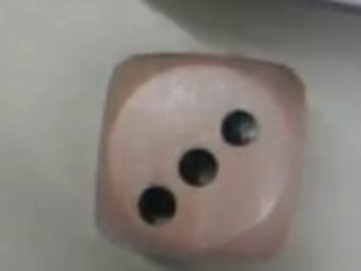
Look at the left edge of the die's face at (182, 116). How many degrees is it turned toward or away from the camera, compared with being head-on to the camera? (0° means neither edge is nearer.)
2 degrees away
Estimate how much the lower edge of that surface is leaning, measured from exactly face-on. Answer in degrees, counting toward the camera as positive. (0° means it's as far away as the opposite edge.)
6
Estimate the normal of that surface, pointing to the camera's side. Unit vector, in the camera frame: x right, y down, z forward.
(-0.04, -0.08, -1.00)
